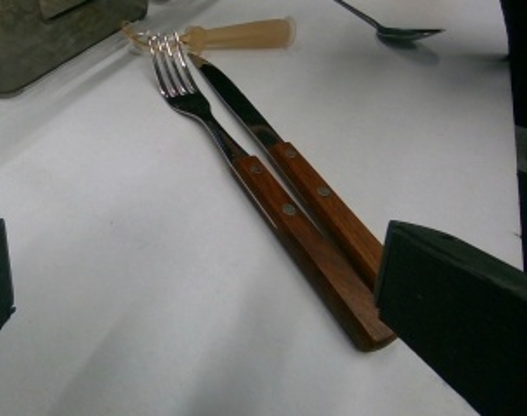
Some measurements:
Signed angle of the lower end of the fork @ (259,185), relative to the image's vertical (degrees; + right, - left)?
39
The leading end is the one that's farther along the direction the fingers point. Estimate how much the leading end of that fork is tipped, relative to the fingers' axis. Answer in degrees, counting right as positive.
-25
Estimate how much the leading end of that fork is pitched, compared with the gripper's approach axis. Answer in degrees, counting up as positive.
30
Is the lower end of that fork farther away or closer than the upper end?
closer
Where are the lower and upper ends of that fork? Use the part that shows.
(387,344) and (144,43)
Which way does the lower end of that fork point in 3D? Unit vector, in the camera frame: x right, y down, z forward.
(0.52, 0.70, -0.49)
